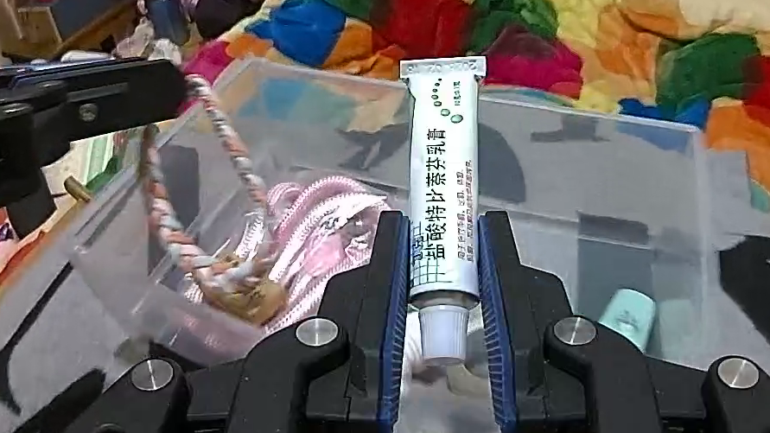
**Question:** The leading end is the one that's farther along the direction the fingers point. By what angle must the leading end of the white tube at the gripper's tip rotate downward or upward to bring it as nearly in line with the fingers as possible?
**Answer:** Turn it 37° down

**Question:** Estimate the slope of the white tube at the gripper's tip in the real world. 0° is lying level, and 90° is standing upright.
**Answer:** 17°

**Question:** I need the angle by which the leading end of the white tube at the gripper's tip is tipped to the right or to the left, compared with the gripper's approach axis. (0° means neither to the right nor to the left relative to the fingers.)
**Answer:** 1° right

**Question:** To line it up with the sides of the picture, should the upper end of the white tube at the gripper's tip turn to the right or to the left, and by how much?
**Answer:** Turn it 1° left

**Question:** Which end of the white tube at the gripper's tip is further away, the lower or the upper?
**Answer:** Upper

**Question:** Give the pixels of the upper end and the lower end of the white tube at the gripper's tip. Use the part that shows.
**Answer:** (x=445, y=56) and (x=441, y=364)

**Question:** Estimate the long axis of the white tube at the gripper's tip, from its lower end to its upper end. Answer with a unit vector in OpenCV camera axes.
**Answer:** [0.07, -0.90, 0.43]

